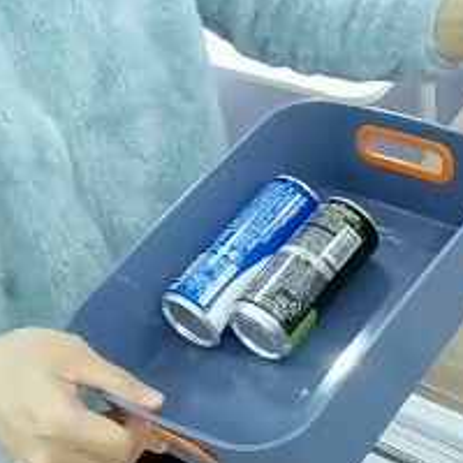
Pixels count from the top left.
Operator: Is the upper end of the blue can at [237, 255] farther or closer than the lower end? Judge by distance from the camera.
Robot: farther
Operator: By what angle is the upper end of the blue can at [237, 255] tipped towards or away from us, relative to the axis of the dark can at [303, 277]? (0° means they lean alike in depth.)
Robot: 0°
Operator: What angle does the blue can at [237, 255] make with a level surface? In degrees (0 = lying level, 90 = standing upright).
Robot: 1°
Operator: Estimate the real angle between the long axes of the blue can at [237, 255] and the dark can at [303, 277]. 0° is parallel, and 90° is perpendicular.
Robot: 2°
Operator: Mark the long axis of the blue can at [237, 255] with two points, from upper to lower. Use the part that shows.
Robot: [301, 181] and [174, 330]
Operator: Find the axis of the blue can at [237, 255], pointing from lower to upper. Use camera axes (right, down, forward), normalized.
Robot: (0.58, -0.67, 0.45)
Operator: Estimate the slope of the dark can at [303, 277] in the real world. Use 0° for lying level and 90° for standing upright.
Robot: 0°
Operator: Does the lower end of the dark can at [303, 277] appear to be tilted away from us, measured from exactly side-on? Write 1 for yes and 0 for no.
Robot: 0
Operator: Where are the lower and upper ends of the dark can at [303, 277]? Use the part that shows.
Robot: [246, 345] and [362, 210]
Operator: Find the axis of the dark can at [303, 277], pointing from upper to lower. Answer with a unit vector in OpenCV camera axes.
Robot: (-0.61, 0.65, -0.45)
